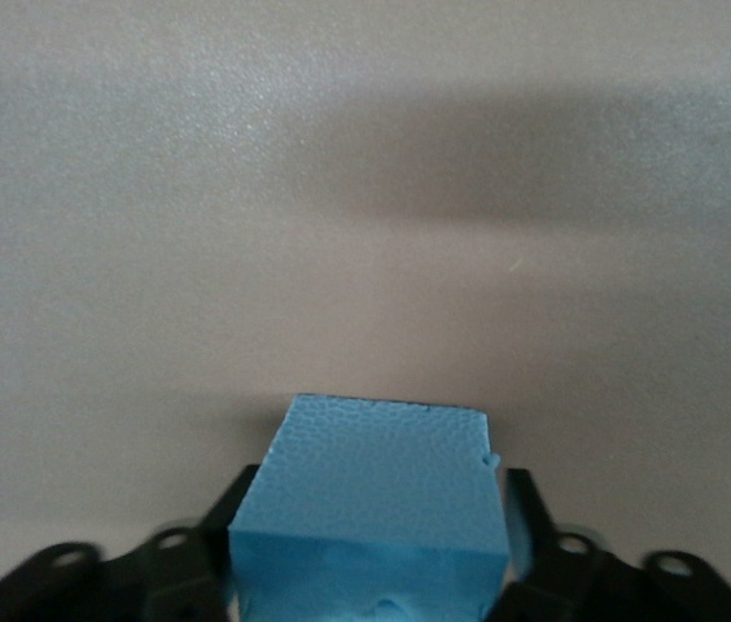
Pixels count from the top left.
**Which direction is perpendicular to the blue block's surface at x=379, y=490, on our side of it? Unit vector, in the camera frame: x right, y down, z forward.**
x=0.04, y=-0.91, z=-0.42

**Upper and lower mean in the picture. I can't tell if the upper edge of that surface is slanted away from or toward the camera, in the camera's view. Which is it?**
away

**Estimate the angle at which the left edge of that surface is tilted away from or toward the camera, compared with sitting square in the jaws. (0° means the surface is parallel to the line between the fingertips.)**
toward by 6°

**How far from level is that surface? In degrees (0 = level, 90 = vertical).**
84°

